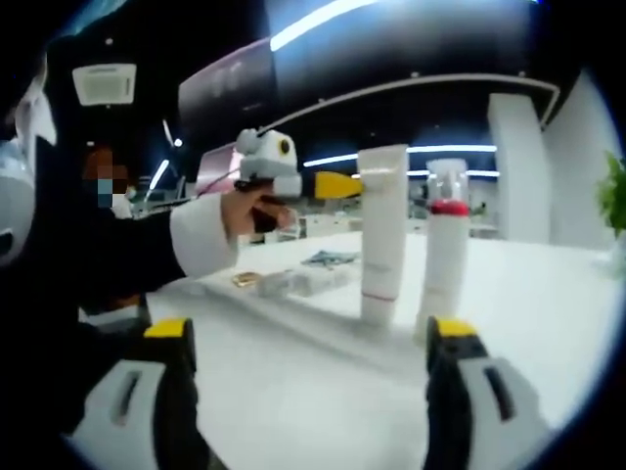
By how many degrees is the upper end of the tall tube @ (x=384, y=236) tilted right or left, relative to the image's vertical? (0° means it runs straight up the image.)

2 degrees right

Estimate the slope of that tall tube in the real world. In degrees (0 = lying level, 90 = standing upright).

87 degrees

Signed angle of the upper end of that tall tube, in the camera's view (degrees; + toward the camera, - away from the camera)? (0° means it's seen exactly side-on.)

5

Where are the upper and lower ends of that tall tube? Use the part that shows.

(x=383, y=145) and (x=375, y=327)

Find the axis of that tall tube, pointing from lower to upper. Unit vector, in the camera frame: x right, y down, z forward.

[0.02, -1.00, -0.07]

